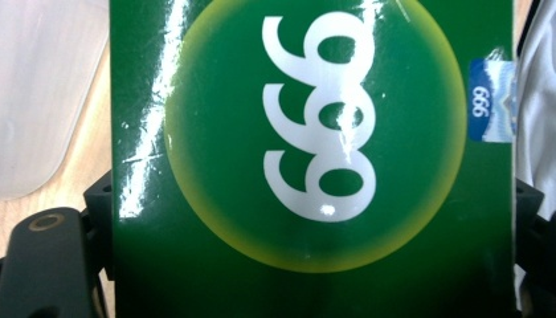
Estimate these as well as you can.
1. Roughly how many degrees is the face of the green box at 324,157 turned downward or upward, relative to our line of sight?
down by 1°
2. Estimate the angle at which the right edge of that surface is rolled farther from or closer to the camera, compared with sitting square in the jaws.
0°
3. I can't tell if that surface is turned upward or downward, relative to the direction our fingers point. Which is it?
up
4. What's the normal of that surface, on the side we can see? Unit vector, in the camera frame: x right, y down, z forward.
(0.01, 0.02, -1.00)
